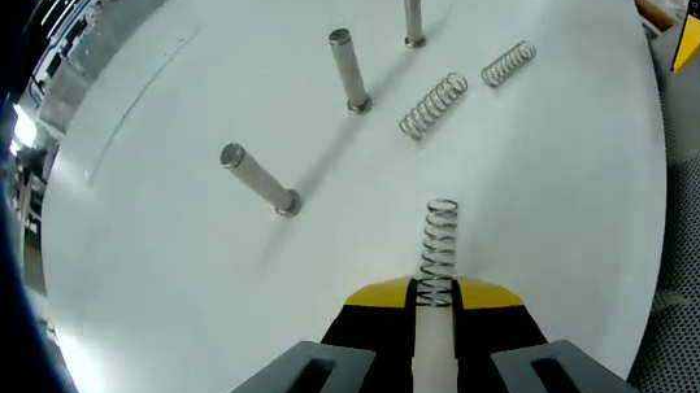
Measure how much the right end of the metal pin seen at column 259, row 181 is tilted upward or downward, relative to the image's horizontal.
Down by 40°.
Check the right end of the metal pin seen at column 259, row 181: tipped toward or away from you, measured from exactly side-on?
Away.
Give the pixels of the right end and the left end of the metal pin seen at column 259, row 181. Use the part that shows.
column 298, row 211 and column 223, row 149
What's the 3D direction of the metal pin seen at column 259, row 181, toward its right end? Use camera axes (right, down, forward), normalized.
x=0.25, y=0.35, z=0.90
